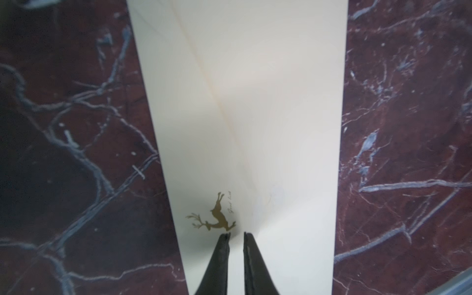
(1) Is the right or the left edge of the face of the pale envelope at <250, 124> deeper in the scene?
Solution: The right edge.
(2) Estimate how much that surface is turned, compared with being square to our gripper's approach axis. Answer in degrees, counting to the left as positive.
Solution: -9
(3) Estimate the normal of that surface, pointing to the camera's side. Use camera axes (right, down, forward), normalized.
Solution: [0.16, 0.24, -0.96]
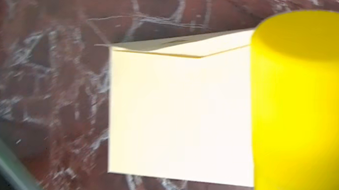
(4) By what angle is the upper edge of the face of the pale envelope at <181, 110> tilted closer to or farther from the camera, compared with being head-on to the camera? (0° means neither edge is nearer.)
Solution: 6° closer to the camera.
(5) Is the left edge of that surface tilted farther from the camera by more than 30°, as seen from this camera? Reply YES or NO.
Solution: YES
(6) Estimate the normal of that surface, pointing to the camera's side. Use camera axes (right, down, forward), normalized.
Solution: [-0.72, 0.04, -0.69]
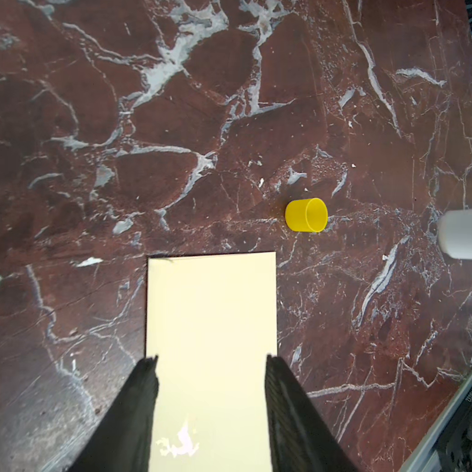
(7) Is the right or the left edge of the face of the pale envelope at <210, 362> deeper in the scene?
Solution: The right edge.
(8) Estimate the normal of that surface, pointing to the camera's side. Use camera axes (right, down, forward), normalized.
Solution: [0.57, 0.02, -0.82]
